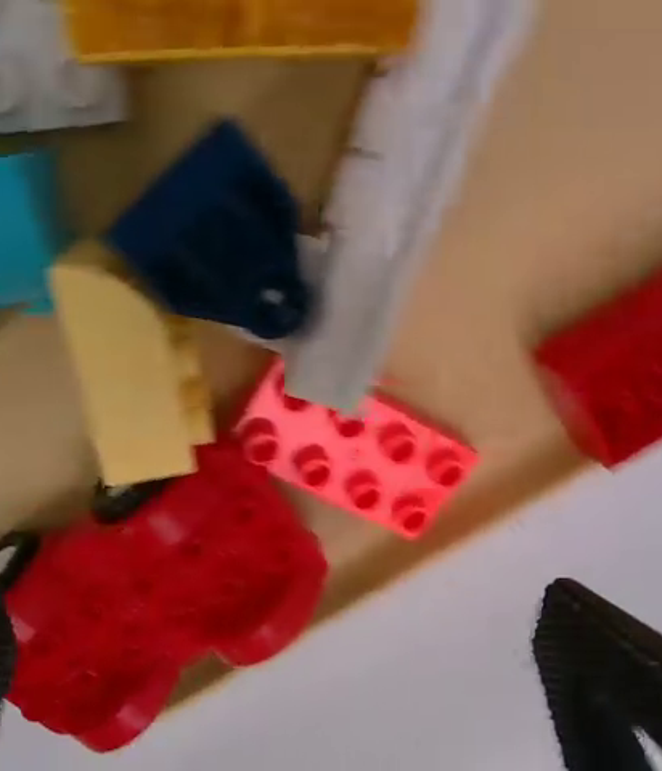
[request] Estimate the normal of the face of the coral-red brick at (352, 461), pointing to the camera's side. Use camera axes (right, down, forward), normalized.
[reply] x=0.25, y=0.33, z=-0.91
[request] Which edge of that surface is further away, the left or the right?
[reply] right
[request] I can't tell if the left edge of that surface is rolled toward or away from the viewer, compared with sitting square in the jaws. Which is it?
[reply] toward
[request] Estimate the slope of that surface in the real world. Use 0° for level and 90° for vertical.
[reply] 4°
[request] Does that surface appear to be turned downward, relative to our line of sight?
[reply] yes
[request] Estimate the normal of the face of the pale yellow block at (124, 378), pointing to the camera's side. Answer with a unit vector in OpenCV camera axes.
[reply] x=0.16, y=0.40, z=-0.90
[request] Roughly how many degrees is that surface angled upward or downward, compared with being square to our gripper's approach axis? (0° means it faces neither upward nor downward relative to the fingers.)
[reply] 2° up
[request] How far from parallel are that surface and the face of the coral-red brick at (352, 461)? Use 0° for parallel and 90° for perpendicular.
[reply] 7°
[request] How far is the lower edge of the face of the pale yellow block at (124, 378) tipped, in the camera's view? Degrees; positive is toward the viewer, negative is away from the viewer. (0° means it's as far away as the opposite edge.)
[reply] -23
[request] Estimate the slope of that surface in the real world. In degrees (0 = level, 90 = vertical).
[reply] 3°
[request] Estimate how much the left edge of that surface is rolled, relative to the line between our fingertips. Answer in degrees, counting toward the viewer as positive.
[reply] 4
